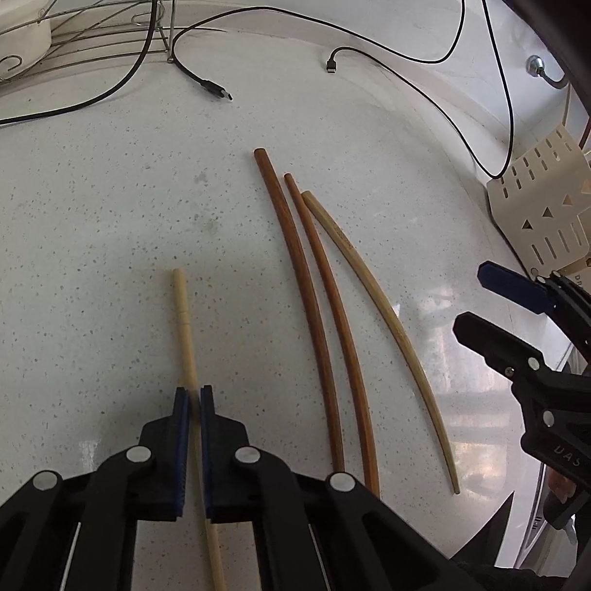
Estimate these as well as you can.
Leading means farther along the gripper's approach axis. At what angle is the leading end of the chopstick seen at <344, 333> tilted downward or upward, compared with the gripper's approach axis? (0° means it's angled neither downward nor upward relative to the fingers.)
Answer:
64 deg upward
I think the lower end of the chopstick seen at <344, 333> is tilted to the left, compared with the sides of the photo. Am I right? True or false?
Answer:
false
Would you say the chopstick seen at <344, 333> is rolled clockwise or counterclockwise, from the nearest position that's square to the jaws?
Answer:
counterclockwise
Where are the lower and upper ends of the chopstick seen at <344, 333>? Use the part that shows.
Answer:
<373, 499> and <286, 173>
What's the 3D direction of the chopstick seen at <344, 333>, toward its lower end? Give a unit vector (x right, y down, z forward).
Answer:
(0.28, 0.94, -0.20)
